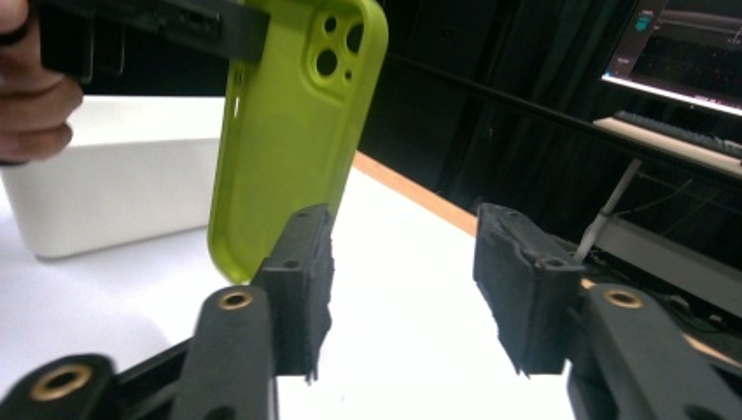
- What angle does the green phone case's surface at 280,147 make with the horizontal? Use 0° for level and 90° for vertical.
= 82°
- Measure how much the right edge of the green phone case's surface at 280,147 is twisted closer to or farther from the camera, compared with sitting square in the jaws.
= closer by 37°
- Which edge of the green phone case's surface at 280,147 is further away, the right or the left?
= left
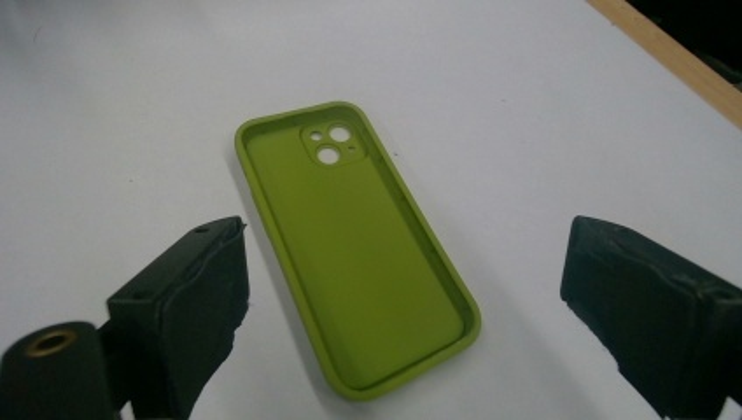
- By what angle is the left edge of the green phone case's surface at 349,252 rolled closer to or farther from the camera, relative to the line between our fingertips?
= closer by 9°
